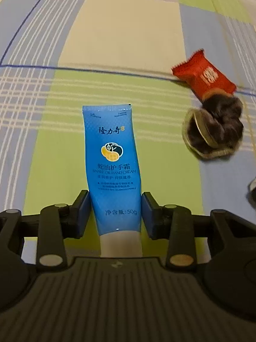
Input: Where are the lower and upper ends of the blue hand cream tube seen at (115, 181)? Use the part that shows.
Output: (122, 258) and (108, 103)
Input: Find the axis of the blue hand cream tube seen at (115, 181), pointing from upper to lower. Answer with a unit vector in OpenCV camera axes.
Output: x=0.10, y=0.98, z=-0.17
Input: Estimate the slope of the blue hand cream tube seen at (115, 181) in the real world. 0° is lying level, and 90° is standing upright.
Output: 6 degrees
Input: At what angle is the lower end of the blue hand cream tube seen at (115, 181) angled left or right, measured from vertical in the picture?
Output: Right by 5 degrees
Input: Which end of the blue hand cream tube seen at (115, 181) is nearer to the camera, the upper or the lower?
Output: Lower
